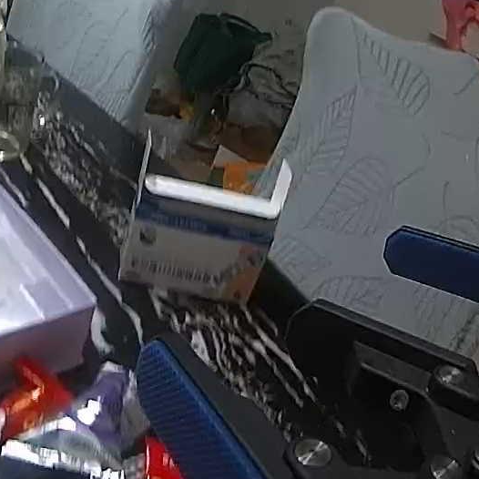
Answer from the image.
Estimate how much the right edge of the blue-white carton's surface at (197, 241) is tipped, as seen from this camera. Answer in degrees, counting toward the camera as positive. -4
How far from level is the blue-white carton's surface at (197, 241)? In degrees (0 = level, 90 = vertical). 87 degrees
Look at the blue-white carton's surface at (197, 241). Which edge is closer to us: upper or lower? Upper
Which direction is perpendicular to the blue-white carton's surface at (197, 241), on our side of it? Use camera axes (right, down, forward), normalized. (0.13, 0.54, -0.83)
